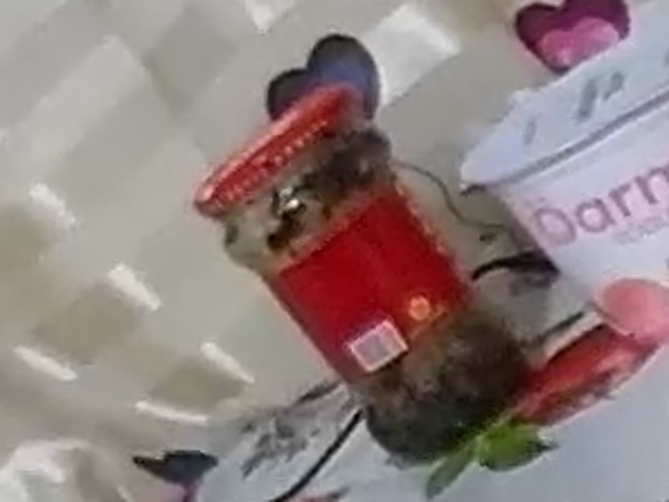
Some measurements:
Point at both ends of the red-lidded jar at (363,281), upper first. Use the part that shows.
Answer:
(257,129) and (474,433)
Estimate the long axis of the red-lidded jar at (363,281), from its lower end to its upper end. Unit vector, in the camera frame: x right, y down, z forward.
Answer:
x=-0.59, y=-0.79, z=-0.19
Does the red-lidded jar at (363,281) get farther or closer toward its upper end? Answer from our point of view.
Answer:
closer
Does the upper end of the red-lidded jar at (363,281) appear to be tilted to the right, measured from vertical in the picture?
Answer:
no
